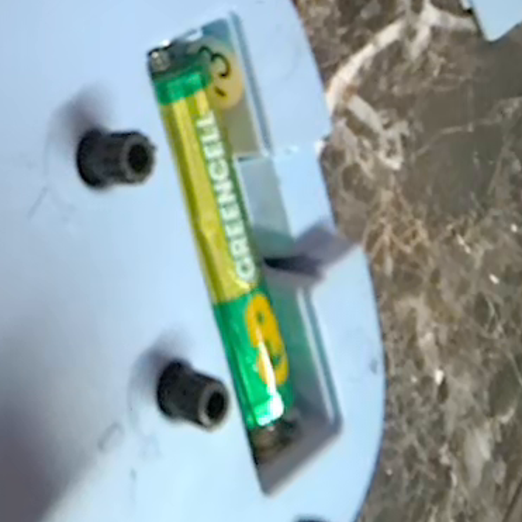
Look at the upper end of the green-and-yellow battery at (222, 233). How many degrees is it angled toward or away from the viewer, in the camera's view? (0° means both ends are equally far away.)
19 degrees toward

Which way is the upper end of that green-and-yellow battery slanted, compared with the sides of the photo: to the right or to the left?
left

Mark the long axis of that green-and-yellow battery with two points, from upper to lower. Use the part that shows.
(169, 48) and (279, 437)

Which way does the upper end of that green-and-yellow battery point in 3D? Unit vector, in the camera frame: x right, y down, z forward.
(-0.25, -0.90, -0.35)

